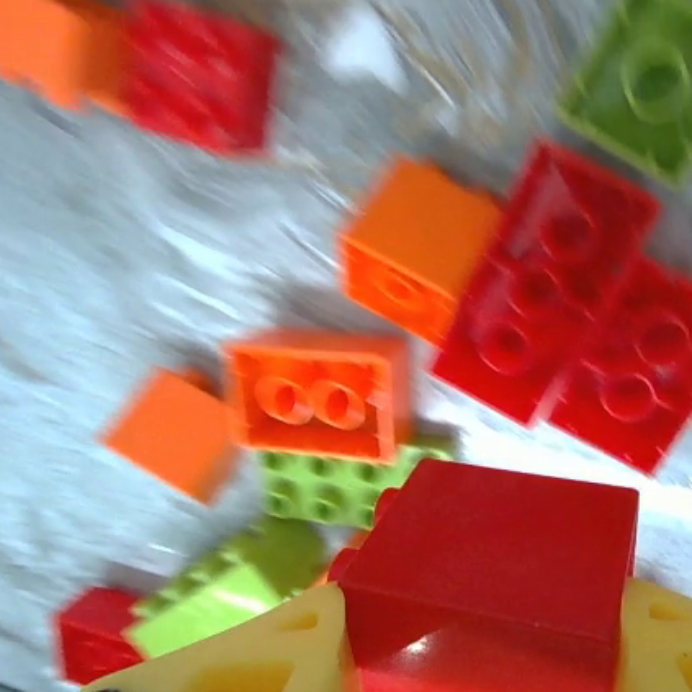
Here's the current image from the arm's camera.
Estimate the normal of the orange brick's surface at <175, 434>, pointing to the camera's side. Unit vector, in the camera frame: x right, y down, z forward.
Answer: (-0.07, -0.32, -0.94)
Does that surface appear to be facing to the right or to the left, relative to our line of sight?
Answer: Left
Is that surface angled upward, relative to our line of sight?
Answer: Yes
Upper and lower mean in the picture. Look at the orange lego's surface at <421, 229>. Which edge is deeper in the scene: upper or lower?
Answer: Upper
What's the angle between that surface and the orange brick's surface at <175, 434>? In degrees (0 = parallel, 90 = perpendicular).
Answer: 6 degrees
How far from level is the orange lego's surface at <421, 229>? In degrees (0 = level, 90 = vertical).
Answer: 47 degrees
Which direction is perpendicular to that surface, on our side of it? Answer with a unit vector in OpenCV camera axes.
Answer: (-0.02, -0.41, -0.91)
